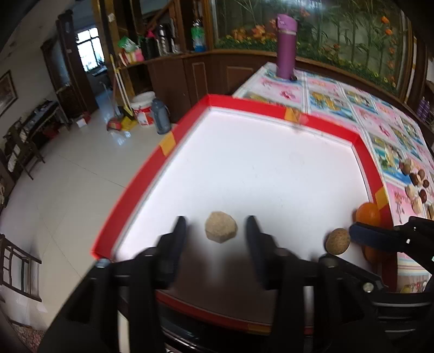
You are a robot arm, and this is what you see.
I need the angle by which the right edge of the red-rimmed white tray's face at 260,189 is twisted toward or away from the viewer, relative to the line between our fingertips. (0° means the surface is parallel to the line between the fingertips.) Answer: toward by 3 degrees
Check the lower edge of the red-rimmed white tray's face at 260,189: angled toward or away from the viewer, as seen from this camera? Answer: toward
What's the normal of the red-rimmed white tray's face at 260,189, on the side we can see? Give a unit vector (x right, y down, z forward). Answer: x=-0.02, y=-0.64, z=-0.77
